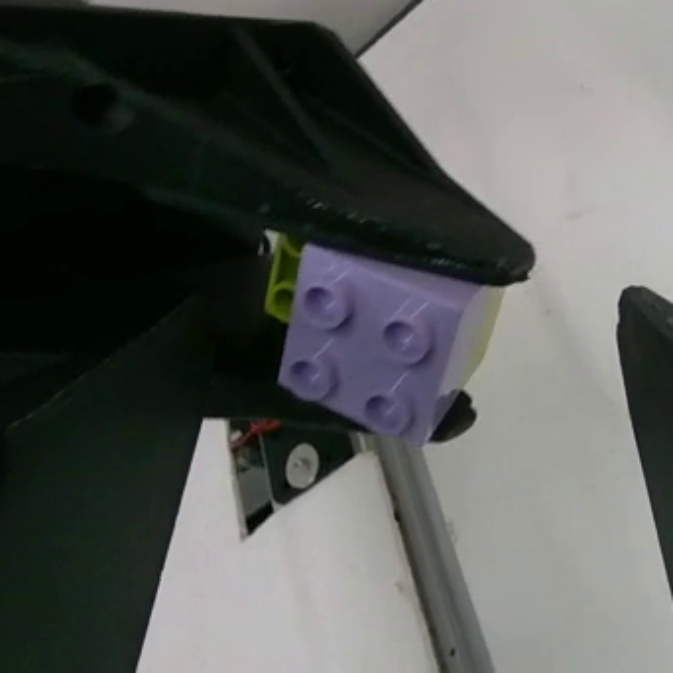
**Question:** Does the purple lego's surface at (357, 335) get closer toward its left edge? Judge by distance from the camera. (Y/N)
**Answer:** N

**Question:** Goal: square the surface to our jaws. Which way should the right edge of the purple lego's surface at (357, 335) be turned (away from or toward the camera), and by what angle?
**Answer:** turn it 16° away from the camera

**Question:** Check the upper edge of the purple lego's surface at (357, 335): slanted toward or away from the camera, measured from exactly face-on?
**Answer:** toward the camera

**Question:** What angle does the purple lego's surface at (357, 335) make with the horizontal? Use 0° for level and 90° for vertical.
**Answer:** 45°

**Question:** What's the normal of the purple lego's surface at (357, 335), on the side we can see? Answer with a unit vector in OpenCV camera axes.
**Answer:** (-0.40, 0.42, -0.81)

